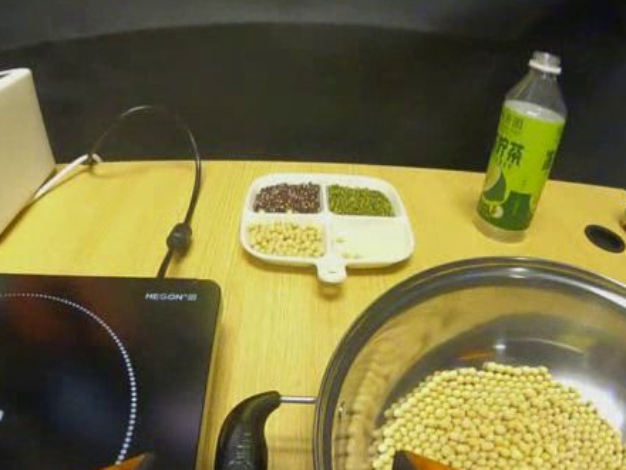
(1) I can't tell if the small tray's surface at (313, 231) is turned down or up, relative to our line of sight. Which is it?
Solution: Up
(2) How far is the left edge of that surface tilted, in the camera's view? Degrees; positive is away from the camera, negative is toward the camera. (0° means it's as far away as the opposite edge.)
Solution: -5
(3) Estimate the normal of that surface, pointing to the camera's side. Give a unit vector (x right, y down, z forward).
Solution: x=0.05, y=-0.79, z=-0.61
